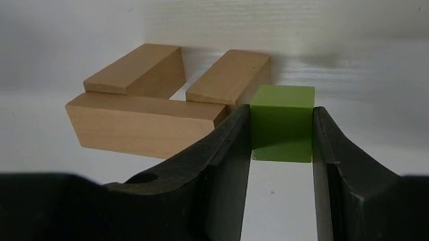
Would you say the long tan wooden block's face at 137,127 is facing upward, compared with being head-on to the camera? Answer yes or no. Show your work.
Normal (right, down, forward): x=-0.41, y=0.54, z=-0.74
Result: No
